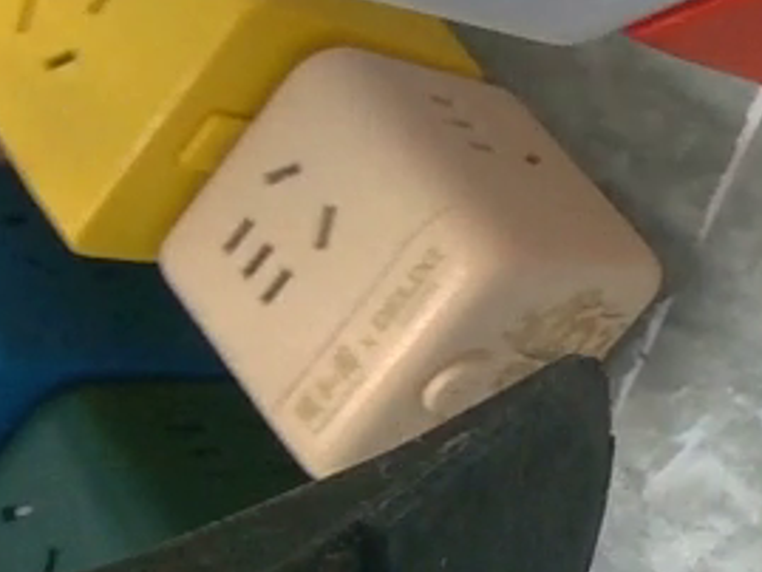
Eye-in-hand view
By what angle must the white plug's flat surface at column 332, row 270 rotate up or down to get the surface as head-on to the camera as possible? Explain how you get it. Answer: Normal (right, down, forward): [-0.67, -0.04, -0.74]
Result: turn it down by 4 deg
